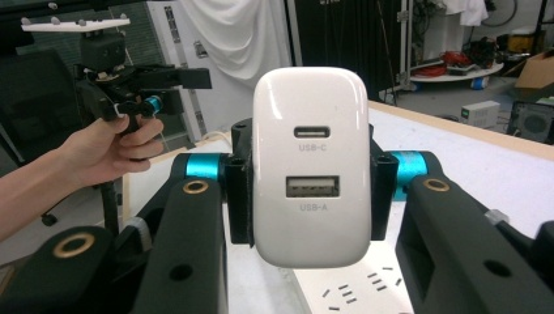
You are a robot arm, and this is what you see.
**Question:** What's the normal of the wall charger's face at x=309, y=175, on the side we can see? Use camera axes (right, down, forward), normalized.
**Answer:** [-0.03, -0.01, -1.00]

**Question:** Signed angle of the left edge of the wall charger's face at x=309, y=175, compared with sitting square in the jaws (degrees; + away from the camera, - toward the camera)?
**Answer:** 2

